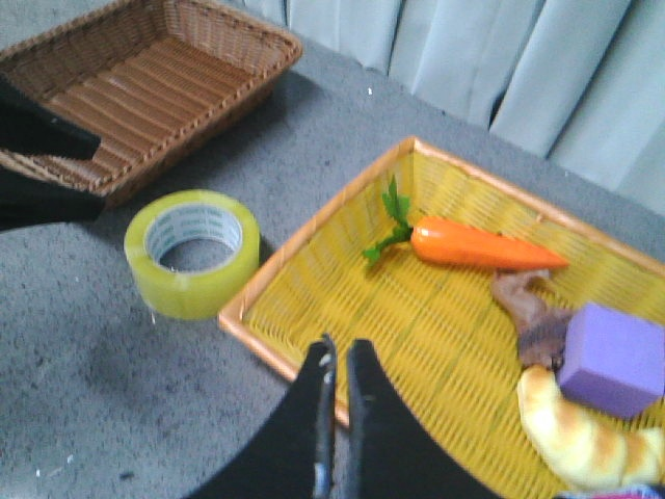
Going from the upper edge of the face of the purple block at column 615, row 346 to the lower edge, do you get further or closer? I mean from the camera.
Closer
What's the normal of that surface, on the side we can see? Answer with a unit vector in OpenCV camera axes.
x=0.03, y=-0.61, z=-0.80
